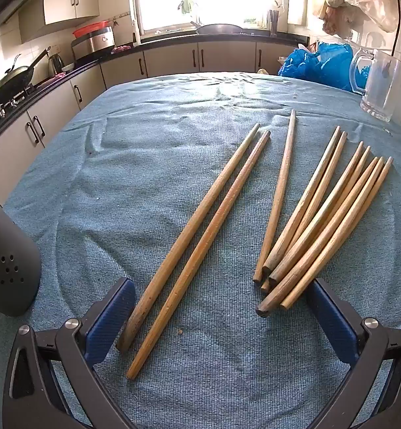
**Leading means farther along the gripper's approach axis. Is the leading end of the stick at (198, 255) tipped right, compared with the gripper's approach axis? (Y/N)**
Y

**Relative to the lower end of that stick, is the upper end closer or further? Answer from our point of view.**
further

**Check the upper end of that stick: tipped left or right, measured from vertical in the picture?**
right

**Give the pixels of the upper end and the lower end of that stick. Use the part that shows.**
(268, 130) and (130, 378)

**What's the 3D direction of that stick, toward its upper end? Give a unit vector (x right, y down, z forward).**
[0.46, -0.73, 0.50]

